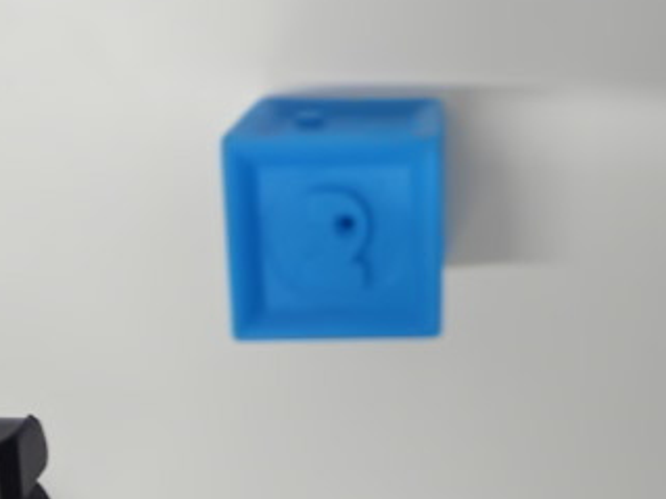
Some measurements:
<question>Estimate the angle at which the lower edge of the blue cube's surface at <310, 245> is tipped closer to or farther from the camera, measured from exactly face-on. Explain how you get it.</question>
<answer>Normal (right, down, forward): (-0.10, 0.30, -0.95)
Result: Farther by 17 degrees.</answer>
